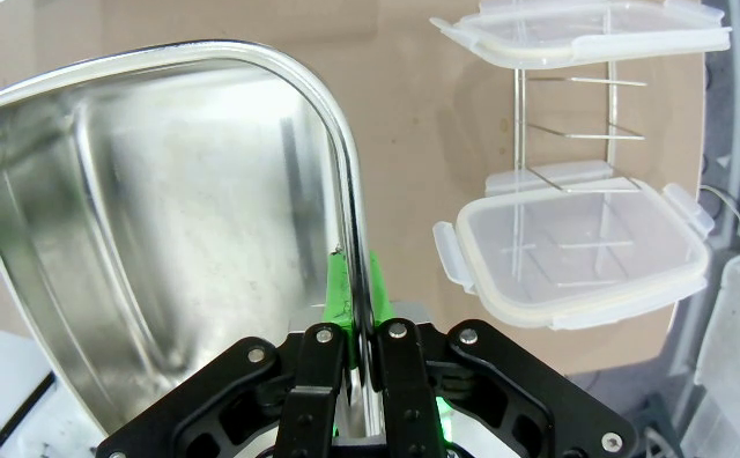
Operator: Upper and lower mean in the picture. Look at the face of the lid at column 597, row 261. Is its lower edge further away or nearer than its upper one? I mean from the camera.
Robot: Nearer
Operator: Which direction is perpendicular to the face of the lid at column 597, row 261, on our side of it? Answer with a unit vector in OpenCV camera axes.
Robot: (-0.13, -0.88, -0.46)
